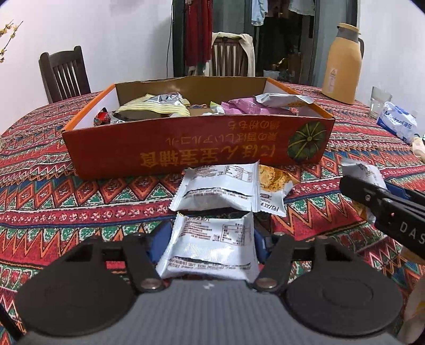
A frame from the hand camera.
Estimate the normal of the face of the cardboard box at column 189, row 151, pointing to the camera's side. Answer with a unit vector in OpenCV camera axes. (0.16, 0.66, -0.73)
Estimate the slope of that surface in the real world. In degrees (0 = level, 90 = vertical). 86 degrees
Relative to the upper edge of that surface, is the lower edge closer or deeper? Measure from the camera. Deeper
